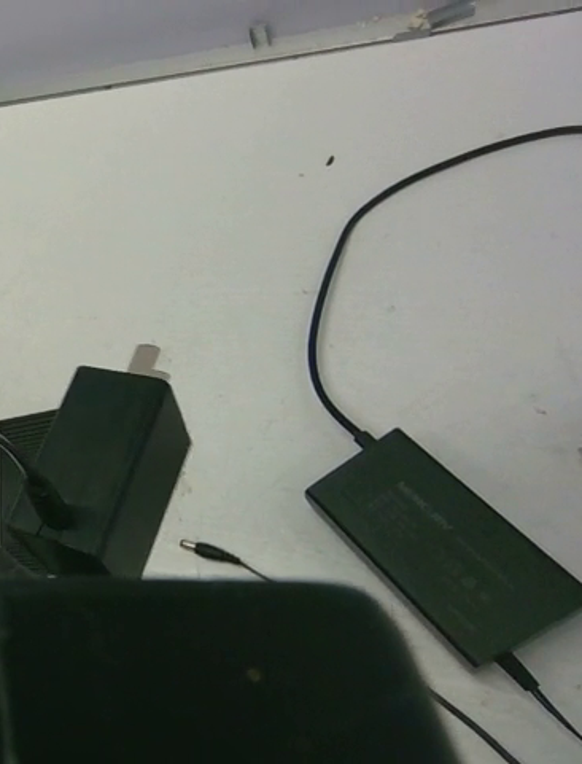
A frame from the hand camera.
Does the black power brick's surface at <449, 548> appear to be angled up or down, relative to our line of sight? up
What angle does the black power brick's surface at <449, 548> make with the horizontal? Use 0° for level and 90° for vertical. 0 deg
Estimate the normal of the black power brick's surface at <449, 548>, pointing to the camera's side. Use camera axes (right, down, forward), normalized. (-0.11, -0.40, -0.91)
